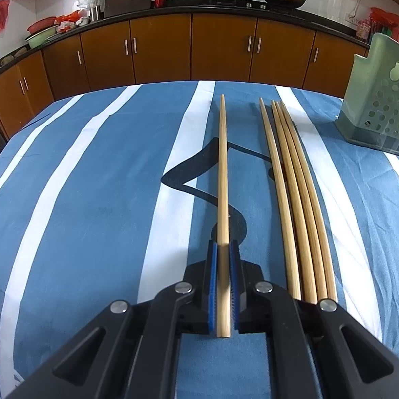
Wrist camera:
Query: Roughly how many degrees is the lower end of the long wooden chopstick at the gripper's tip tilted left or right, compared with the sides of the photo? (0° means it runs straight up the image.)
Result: 0 deg.
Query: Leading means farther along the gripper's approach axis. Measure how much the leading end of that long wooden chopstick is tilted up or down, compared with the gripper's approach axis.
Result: 37 deg up.
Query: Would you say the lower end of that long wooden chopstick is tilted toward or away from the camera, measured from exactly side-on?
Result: Toward.
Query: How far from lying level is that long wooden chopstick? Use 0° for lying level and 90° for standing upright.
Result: 1 deg.
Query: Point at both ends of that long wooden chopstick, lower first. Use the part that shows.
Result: <223, 337> and <222, 94>
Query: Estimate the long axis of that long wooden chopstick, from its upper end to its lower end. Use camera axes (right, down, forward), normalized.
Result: (-0.06, 0.80, -0.59)
